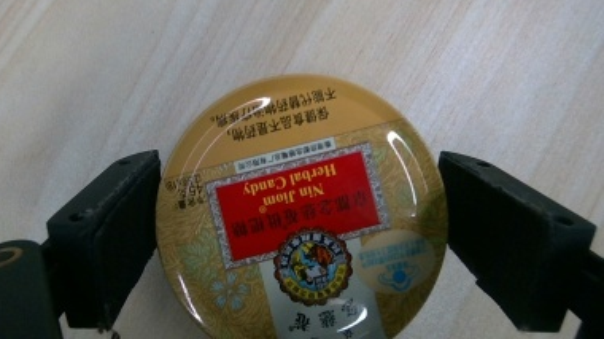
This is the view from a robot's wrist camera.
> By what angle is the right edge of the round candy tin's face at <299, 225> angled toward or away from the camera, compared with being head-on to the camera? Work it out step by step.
Normal (right, down, forward): (0.10, 0.00, -1.00)
Result: Away by 5 degrees
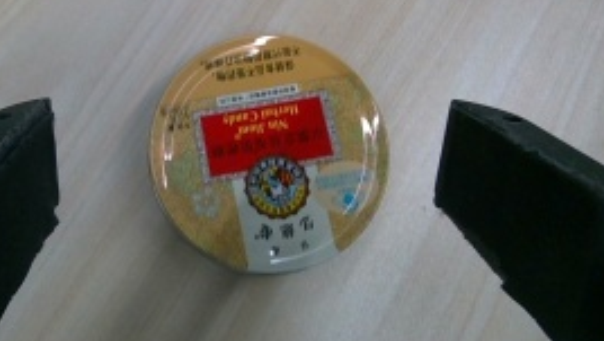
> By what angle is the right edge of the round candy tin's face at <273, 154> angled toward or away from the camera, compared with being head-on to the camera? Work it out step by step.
Normal (right, down, forward): (0.20, -0.12, -0.97)
Result: Away by 8 degrees
